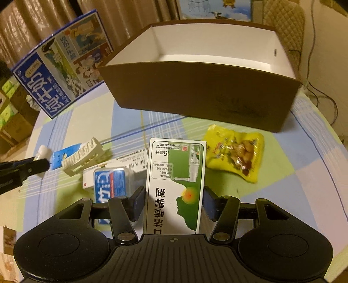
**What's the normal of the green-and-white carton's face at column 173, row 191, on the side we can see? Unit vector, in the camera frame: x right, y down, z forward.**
x=-0.11, y=-0.20, z=-0.97

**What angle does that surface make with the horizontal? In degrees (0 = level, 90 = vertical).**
22°

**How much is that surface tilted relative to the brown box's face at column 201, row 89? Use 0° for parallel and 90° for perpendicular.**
73°

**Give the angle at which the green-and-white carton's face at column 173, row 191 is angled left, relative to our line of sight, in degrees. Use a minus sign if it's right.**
6

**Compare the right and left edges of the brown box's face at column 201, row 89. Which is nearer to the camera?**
right

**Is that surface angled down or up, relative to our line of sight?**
down

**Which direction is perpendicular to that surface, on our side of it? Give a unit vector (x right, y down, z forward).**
x=-0.33, y=0.83, z=-0.44

